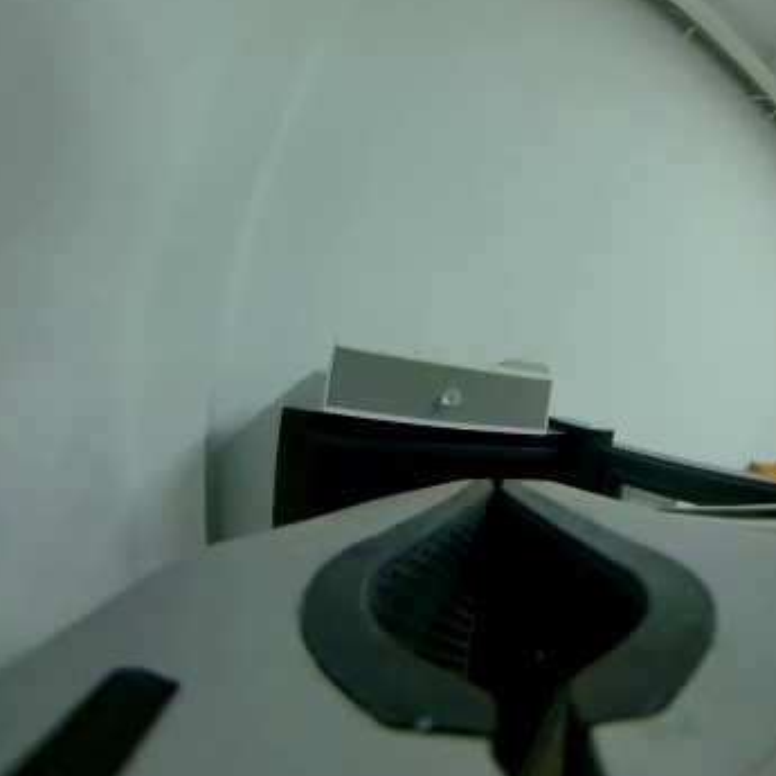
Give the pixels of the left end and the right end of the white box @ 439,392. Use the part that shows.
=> 326,376 and 549,404
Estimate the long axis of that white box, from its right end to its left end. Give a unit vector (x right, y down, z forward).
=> (-0.99, -0.15, -0.06)
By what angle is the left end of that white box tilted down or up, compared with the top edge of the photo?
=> up by 7°
